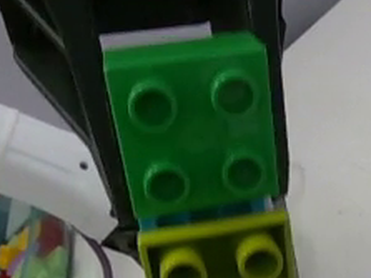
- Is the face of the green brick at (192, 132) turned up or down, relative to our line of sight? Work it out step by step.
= Normal (right, down, forward): (0.09, 0.19, -0.98)
Result: down
